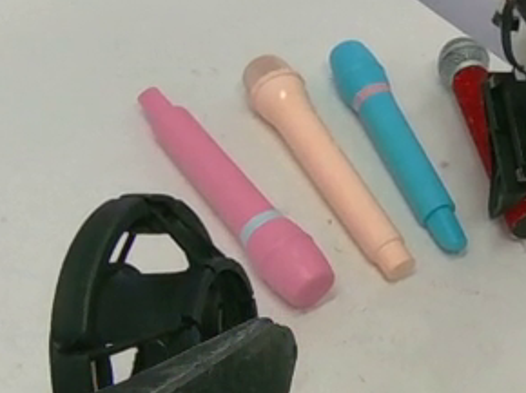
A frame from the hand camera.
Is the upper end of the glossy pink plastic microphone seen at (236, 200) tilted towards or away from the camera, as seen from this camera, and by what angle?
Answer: 38° away
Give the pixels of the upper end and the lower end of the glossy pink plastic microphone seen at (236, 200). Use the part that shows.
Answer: (142, 92) and (322, 299)
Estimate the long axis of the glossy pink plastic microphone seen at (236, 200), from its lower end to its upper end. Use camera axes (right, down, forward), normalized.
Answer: x=-0.52, y=-0.62, z=0.59
